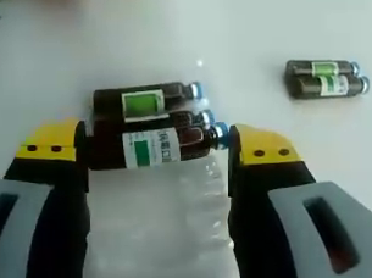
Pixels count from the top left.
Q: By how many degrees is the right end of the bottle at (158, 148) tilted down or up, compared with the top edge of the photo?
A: Up by 8°
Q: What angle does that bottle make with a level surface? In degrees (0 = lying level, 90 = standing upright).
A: 3°
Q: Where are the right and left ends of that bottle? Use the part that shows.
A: (229, 134) and (86, 154)
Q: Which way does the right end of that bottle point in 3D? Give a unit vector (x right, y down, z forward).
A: [0.98, -0.18, 0.13]
